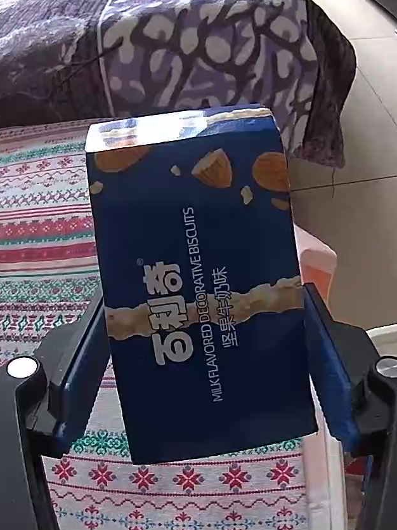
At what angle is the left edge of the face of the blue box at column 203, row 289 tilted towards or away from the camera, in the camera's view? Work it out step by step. Normal (right, down, forward): [0.04, 0.04, -1.00]
Result: Towards by 3°.
